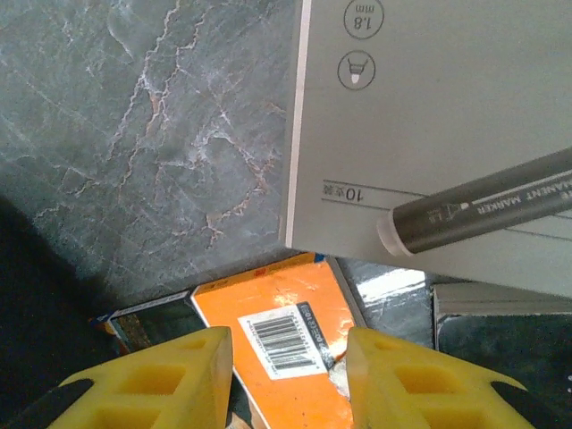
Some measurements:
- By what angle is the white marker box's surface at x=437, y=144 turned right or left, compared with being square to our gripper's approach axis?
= 15° left
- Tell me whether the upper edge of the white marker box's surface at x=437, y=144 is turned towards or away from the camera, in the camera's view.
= towards the camera
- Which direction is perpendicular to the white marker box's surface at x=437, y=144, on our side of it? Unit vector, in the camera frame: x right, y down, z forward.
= [-0.26, 0.40, -0.88]
